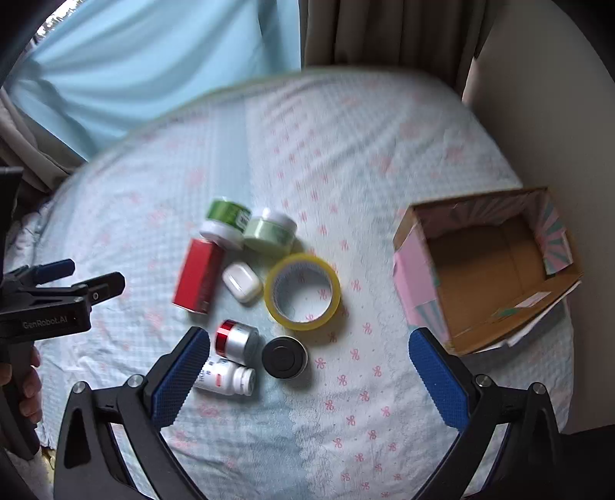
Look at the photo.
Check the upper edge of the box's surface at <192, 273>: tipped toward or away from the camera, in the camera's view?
Away

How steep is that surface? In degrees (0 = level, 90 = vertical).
3 deg

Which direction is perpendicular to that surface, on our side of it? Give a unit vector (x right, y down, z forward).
[-0.05, -0.34, -0.94]

